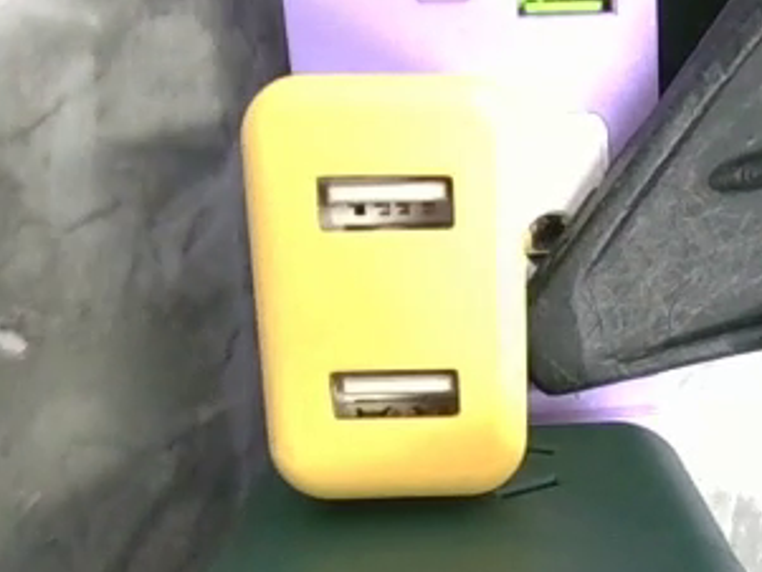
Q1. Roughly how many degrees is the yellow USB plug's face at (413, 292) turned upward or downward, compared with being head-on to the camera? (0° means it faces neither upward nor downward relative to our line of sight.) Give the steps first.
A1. Normal (right, down, forward): [-0.01, 0.12, -0.99]
Result: 7° down

